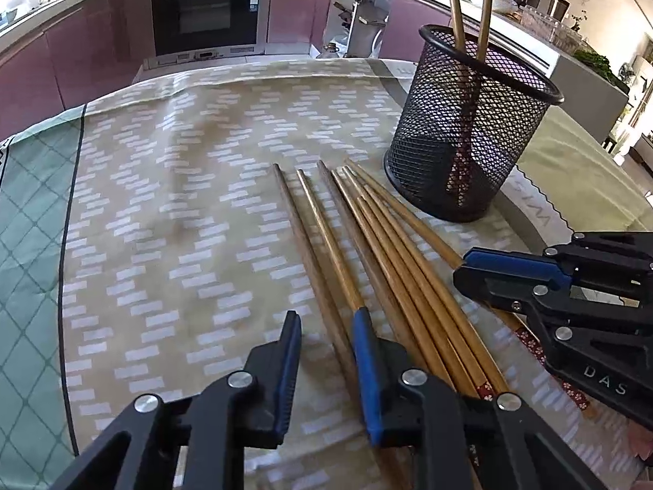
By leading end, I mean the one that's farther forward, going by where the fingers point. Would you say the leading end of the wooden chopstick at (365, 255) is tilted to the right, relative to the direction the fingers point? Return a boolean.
false

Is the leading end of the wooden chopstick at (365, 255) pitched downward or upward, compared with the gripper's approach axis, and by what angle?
upward by 39°

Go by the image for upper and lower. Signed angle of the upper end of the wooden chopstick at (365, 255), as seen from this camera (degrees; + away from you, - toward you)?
31

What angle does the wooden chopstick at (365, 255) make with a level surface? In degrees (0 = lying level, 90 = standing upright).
2°

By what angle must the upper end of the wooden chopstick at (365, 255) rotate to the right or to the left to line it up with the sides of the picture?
turn it to the right by 26°

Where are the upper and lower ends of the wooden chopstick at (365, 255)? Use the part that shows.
(319, 161) and (410, 350)

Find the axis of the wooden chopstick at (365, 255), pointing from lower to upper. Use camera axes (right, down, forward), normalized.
x=-0.32, y=-0.78, z=0.53

